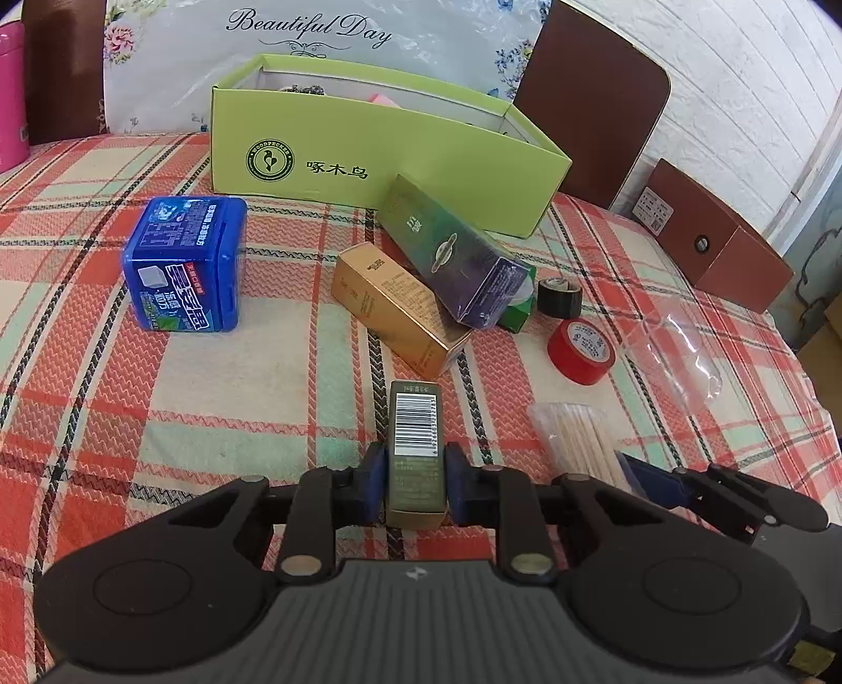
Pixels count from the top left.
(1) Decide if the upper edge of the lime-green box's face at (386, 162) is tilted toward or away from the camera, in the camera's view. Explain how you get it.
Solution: Normal (right, down, forward): (0.13, 0.79, -0.60)
Result: Toward the camera.
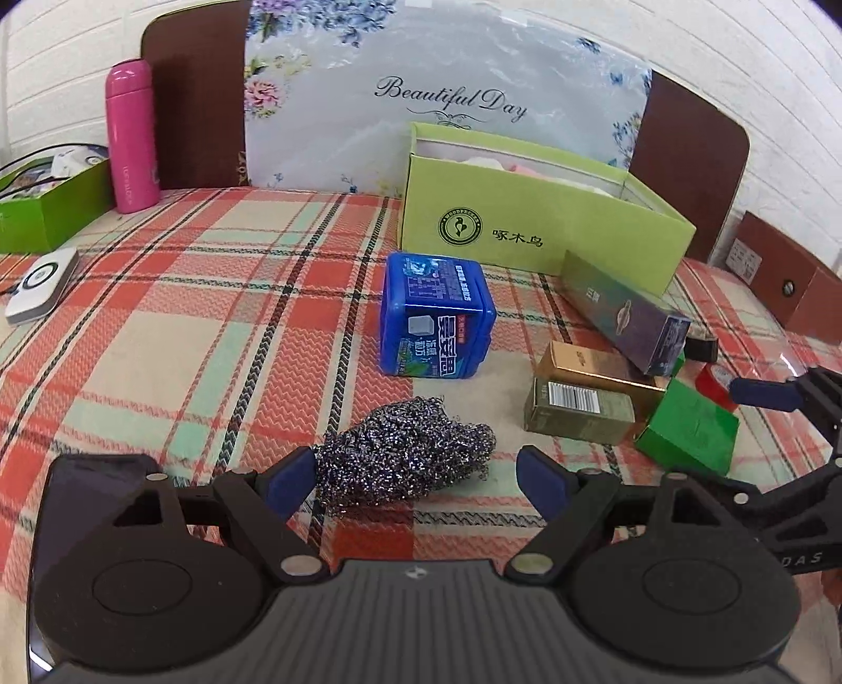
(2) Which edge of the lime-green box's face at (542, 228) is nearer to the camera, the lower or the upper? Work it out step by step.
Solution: Normal (right, down, forward): (0.00, 0.68, -0.73)
Result: The upper edge.
